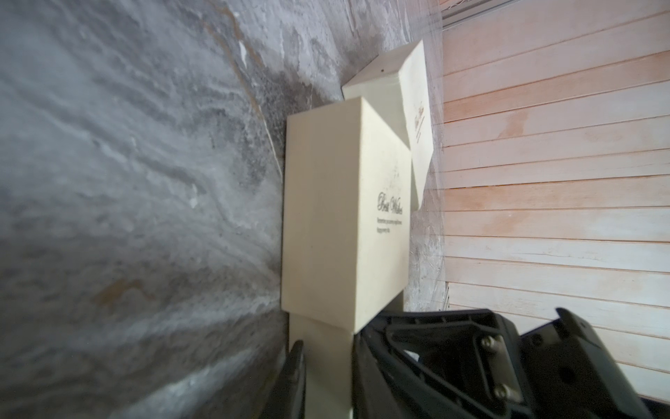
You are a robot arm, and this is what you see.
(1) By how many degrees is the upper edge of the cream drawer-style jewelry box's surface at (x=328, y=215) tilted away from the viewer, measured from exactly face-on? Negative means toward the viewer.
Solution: 2
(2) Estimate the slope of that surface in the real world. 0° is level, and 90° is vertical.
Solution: 89 deg.
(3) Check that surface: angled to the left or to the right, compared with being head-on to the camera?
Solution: To the left.
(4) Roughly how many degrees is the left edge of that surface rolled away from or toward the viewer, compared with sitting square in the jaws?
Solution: Away from the viewer by 31 deg.
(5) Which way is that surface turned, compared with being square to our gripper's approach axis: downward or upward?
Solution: Upward.
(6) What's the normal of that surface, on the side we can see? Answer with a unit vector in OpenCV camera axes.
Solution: (-0.49, -0.05, -0.87)
